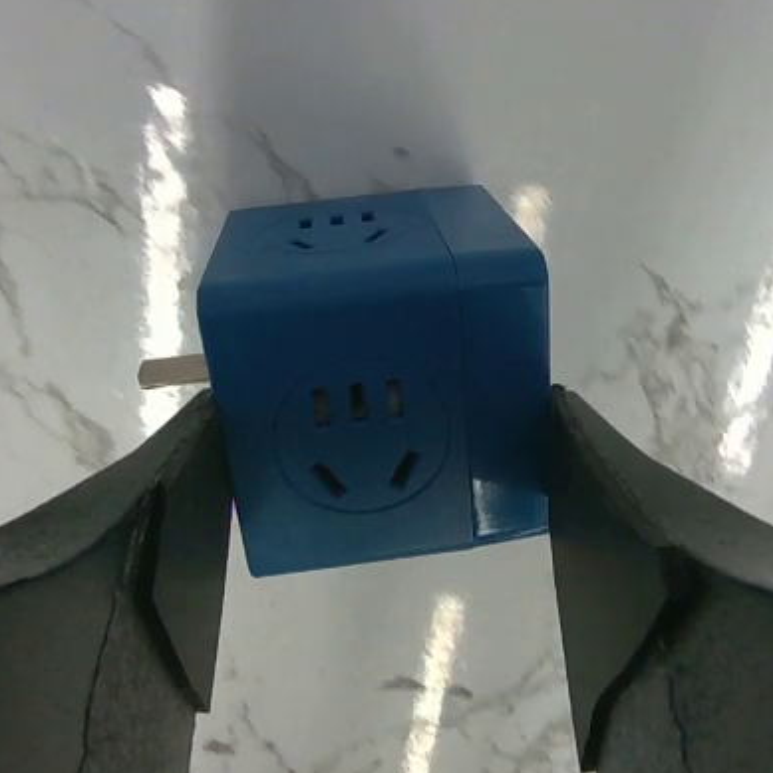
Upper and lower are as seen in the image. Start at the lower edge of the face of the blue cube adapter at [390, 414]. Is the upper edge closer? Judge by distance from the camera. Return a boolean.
true

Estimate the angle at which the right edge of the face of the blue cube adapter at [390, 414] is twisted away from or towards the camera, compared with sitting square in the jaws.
7° away from the camera

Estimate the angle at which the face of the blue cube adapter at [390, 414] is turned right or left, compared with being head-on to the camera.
6° right

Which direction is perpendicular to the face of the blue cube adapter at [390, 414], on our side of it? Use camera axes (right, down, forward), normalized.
(0.09, 0.42, -0.90)

